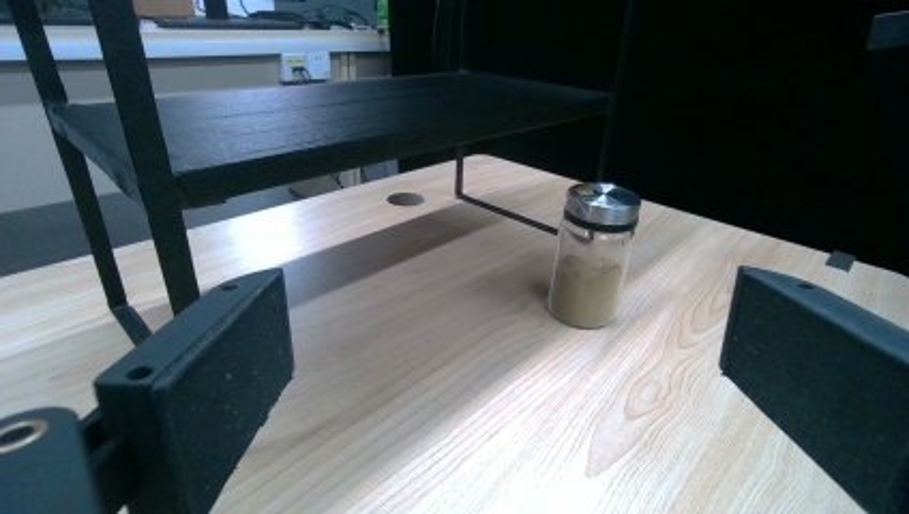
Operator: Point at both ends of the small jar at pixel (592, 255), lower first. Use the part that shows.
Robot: (578, 326) and (607, 183)
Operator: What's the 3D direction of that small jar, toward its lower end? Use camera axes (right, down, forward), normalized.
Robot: [-0.05, 0.89, 0.45]
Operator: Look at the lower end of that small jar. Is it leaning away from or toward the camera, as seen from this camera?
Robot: away
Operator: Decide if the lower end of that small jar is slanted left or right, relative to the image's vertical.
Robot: left
